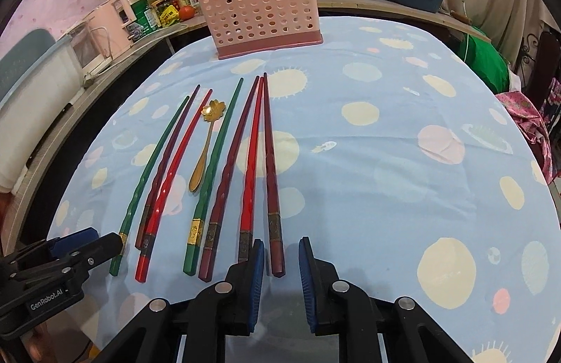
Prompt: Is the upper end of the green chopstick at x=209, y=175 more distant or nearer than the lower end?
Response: more distant

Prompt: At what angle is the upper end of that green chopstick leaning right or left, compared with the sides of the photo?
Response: right by 15°

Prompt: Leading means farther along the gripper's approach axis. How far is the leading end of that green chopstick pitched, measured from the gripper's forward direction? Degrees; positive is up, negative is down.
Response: 43

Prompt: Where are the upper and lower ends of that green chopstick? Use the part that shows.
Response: x=242, y=78 and x=188, y=275

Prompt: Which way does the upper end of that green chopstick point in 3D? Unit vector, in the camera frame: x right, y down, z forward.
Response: (0.04, -0.82, 0.57)

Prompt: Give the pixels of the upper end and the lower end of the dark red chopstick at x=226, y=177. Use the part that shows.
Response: x=258, y=76 and x=204, y=281

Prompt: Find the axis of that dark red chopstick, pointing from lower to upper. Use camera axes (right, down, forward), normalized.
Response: (0.08, -0.82, 0.57)

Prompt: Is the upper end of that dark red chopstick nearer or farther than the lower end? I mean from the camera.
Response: farther

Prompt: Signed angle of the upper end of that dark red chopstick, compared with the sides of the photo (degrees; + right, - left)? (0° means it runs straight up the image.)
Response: 15

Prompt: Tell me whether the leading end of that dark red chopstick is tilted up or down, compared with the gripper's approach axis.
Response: up

